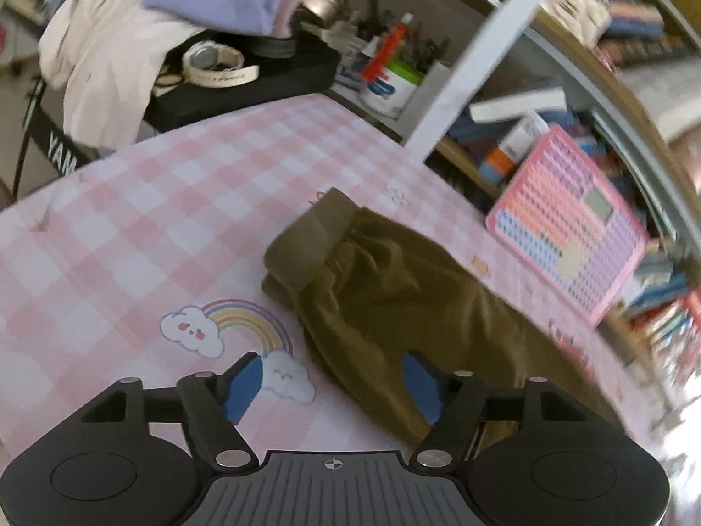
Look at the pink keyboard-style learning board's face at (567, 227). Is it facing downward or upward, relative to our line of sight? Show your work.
Normal (right, down, forward): x=-0.07, y=0.24, z=-0.97
Result: downward
